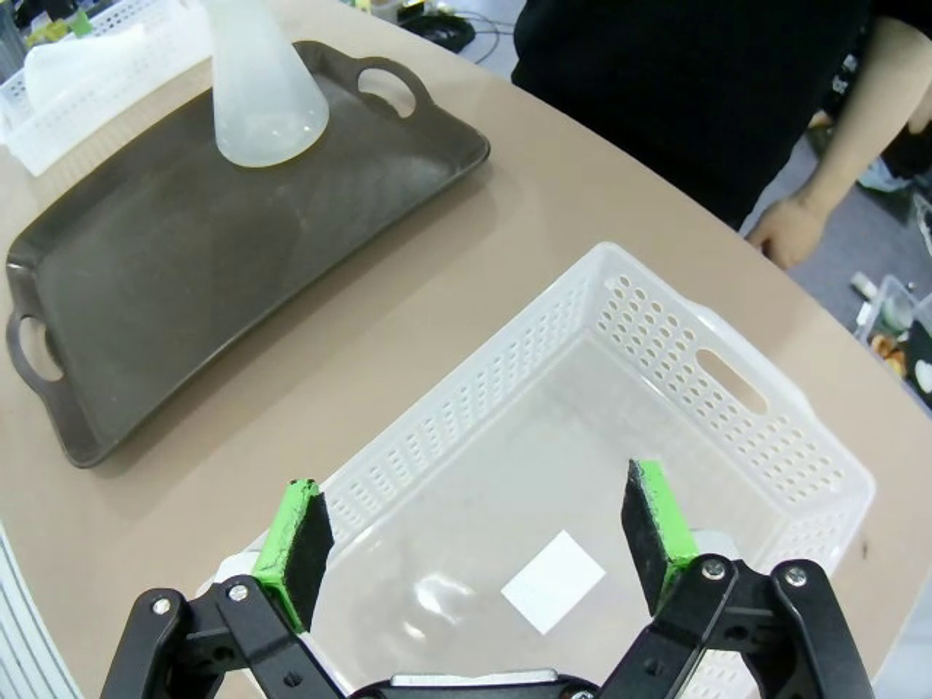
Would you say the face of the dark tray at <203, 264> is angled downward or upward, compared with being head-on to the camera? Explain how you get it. Normal (right, down, forward): [0.00, -0.44, -0.90]
Result: Up
